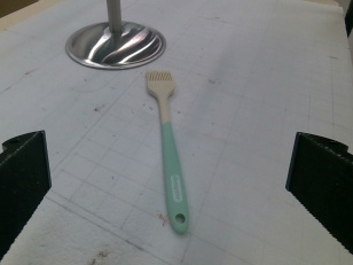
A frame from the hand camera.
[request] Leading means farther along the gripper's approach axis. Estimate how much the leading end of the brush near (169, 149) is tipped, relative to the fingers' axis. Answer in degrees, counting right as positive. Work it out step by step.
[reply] Ends: upper (158, 70); lower (180, 234)
Axis, lower to upper (right, down, forward): [-0.12, -0.72, 0.68]
Fingers: [-0.12, -0.32, 0.94]
Result: -2
